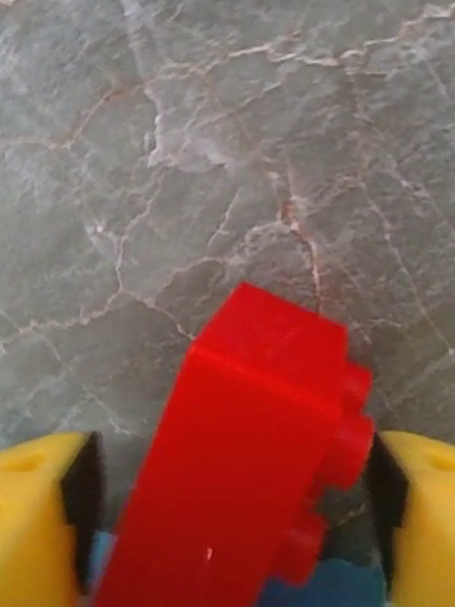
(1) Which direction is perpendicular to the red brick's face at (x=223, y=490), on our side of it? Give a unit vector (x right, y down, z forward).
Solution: x=-0.15, y=0.20, z=-0.97
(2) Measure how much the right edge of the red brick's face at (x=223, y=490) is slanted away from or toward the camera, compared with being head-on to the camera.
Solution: Toward by 10°.
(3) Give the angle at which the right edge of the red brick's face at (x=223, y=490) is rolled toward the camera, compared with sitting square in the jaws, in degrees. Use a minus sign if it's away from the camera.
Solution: 8
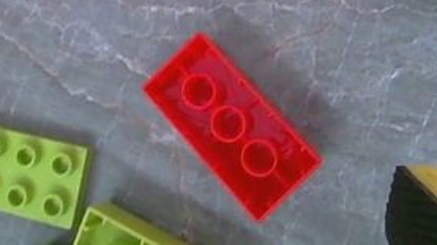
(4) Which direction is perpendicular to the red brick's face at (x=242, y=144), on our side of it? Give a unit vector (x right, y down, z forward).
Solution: x=-0.20, y=0.02, z=-0.98
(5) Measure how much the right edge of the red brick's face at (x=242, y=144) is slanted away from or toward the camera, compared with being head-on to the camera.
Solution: Toward by 10°.
